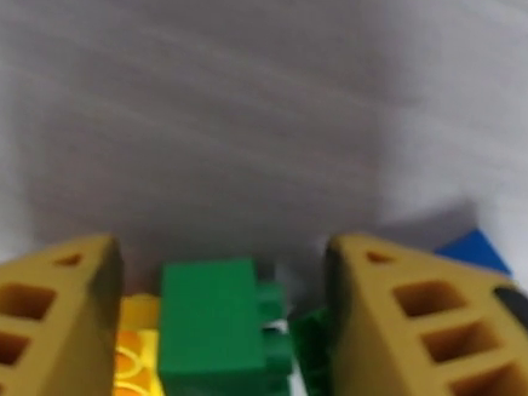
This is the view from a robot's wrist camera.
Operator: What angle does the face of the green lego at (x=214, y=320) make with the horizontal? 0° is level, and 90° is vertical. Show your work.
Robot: Normal (right, down, forward): x=-0.04, y=-0.82, z=-0.57
Up: x=0.11, y=0.55, z=-0.83
Result: 90°
